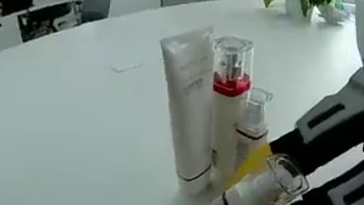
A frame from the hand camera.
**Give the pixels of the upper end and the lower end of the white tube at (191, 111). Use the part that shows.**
(187, 29) and (196, 193)

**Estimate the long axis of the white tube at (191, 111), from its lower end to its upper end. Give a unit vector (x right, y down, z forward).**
x=-0.06, y=-0.87, z=-0.49

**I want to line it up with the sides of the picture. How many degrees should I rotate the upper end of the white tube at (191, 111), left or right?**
turn it 3° right

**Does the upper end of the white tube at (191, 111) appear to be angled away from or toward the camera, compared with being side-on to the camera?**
toward

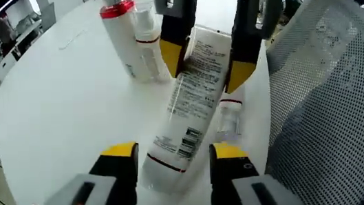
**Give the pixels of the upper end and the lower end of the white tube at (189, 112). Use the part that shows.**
(218, 31) and (155, 189)

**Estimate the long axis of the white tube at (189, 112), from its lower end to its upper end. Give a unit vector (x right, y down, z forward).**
x=0.37, y=-0.92, z=0.09

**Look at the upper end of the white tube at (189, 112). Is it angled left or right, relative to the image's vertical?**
right

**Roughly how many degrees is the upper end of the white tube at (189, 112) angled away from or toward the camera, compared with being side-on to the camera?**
4° away

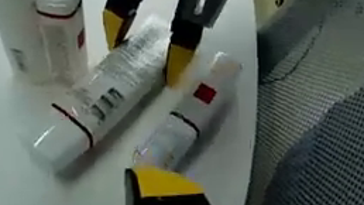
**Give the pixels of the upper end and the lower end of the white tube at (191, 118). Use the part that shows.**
(234, 59) and (144, 172)

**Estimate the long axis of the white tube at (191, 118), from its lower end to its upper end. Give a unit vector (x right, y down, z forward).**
x=0.56, y=-0.66, z=0.51

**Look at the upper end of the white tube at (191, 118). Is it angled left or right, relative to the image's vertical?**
right

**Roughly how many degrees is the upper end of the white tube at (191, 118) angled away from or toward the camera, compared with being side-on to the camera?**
31° away

